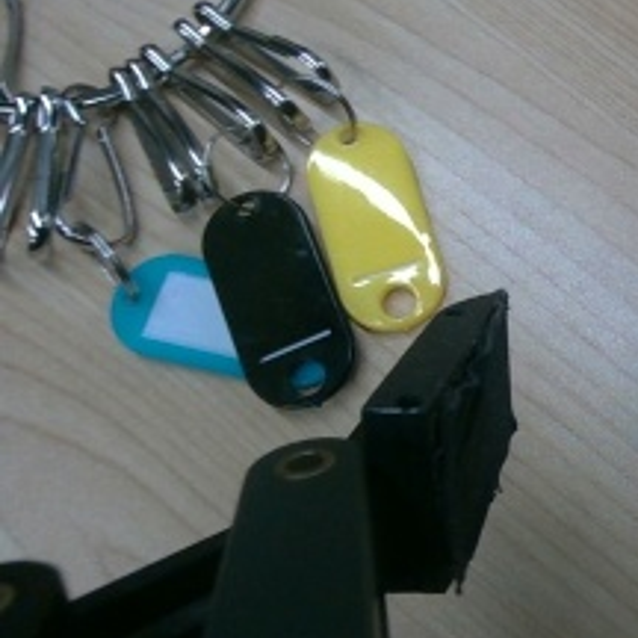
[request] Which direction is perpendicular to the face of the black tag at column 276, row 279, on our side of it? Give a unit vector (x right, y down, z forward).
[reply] [-0.34, -0.22, -0.91]
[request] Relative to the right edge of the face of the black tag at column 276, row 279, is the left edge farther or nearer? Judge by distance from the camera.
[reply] farther
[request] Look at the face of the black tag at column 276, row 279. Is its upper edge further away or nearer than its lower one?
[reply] further away
